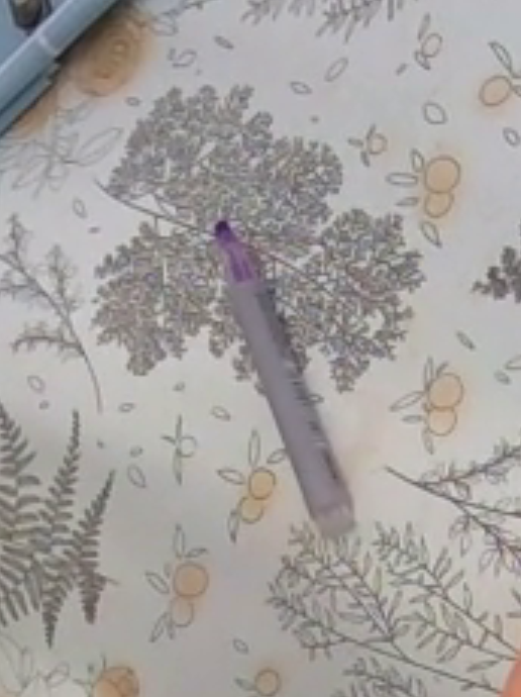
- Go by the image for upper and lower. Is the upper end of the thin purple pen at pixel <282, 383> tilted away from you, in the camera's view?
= yes
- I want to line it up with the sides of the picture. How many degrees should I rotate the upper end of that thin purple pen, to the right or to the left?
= turn it right by 21°
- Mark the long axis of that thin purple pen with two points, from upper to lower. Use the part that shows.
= <220, 222> and <341, 534>
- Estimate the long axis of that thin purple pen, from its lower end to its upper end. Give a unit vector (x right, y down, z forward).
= (-0.32, -0.79, 0.53)
